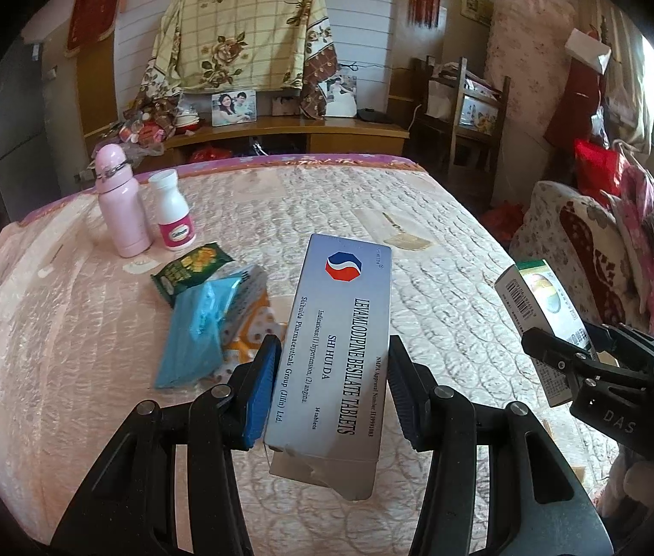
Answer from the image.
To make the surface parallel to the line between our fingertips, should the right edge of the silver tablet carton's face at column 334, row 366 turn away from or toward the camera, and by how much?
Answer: turn it toward the camera by 4 degrees
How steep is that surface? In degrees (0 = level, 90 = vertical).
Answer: 13 degrees
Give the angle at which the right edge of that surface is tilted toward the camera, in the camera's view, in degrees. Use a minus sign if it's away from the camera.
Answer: -6
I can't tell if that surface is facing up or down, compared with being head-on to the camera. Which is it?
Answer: up
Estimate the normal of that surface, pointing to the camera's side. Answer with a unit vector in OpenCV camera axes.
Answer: [0.07, -0.56, -0.83]
